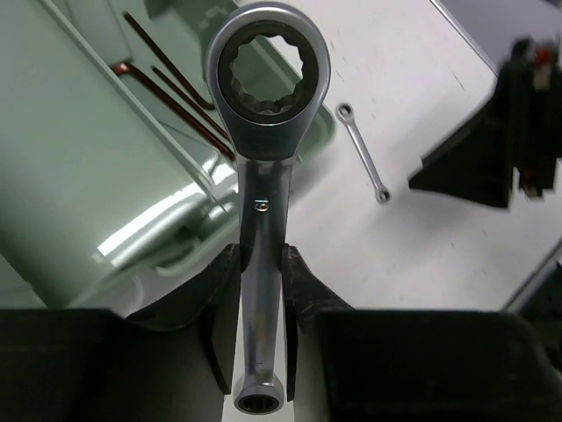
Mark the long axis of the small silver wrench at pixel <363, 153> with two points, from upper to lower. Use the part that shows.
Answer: <341, 104> and <386, 202>
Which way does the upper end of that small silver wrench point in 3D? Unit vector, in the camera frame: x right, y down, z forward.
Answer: x=-0.40, y=-0.91, z=0.05
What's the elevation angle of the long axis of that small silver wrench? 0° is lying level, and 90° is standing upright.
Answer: 0 degrees
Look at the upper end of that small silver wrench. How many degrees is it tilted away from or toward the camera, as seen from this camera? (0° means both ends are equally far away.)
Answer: 6 degrees away
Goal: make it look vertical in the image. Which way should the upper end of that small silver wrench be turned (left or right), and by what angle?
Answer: turn it 25 degrees right
